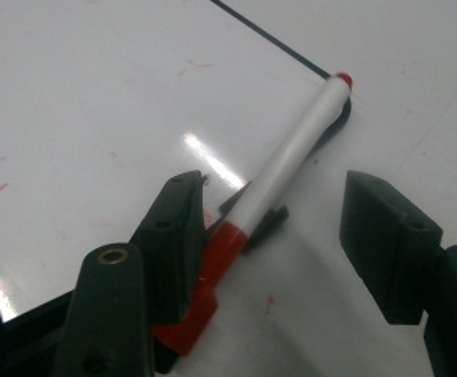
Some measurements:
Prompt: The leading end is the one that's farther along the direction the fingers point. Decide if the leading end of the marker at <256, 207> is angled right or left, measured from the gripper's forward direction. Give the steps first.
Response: Ends: upper <343, 72>; lower <166, 346>
Axis, lower to upper (right, down, forward): x=0.53, y=-0.74, z=0.43
Fingers: x=0.04, y=-0.29, z=0.95
Result: Right

